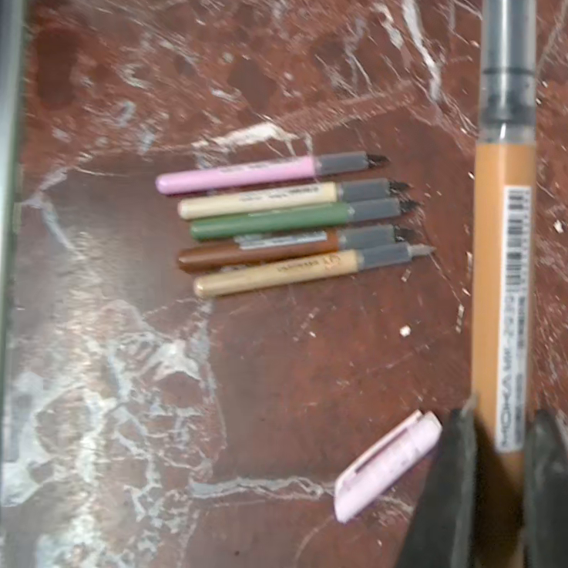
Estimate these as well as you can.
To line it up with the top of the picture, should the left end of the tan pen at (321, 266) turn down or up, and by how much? Turn it up by 10 degrees
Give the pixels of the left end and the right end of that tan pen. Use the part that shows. (194, 288) and (432, 248)
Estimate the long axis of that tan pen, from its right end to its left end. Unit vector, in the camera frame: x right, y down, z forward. [-0.99, 0.12, 0.05]
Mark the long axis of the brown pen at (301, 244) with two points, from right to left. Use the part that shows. (409, 230) and (176, 260)
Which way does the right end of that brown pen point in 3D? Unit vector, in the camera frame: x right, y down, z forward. [0.99, -0.09, -0.08]
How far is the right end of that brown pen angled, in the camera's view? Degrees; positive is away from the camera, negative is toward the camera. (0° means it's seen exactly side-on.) -3
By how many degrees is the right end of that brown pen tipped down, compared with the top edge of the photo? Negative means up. -7
